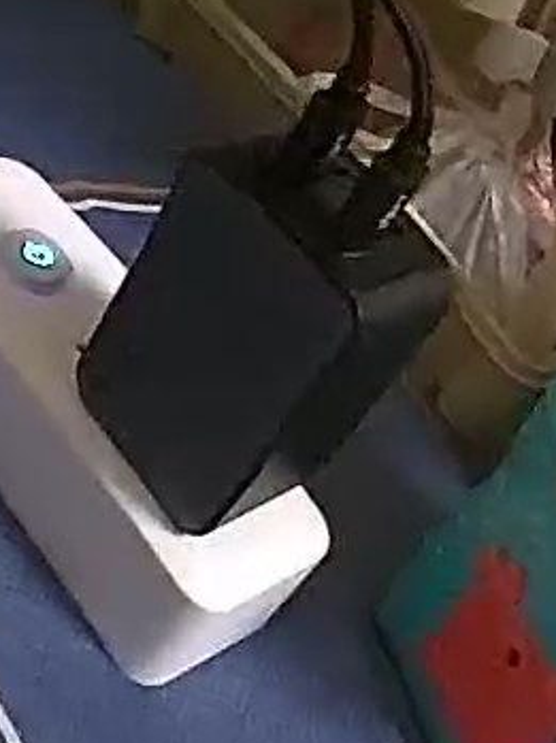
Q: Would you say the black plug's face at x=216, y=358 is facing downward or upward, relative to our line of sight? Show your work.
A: Normal (right, down, forward): (-0.56, 0.28, -0.78)
Result: Downward.
